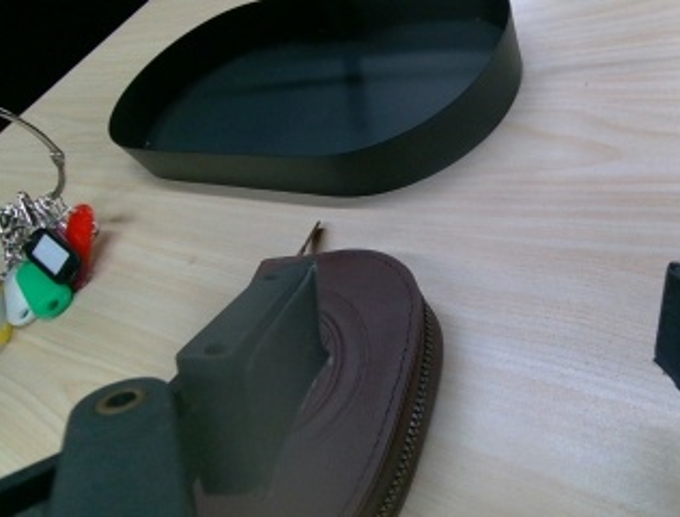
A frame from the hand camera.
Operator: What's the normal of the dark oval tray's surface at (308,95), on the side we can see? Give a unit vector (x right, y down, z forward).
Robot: [-0.50, -0.53, -0.68]
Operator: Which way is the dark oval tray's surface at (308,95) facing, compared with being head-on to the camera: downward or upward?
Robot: Up
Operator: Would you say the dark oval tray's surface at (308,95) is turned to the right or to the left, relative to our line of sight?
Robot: Left
